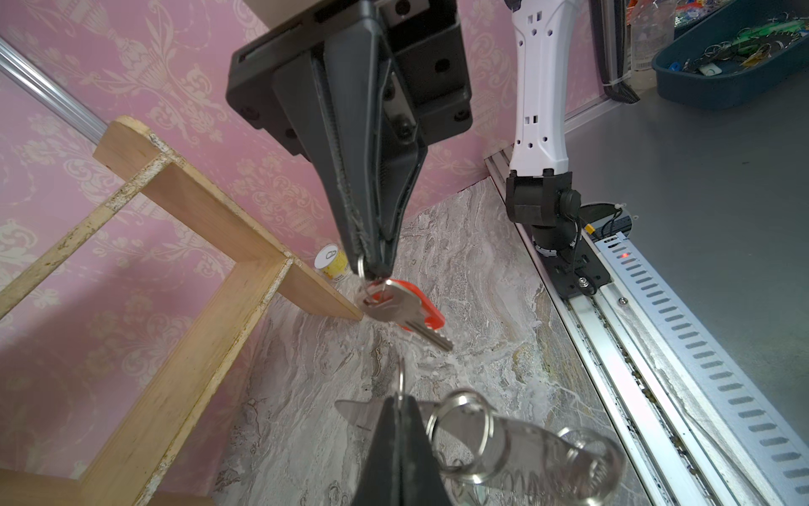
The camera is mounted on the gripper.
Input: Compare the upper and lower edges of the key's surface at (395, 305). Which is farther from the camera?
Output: Lower.
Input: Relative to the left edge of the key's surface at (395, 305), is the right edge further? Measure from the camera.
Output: Yes.
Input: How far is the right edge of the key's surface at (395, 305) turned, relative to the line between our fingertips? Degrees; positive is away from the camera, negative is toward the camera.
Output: 8
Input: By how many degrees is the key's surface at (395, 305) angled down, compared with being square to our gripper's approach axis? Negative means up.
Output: 0
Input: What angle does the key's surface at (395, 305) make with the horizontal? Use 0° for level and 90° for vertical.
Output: 79 degrees.
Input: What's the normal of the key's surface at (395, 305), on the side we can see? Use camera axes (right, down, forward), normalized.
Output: x=0.16, y=0.46, z=-0.87
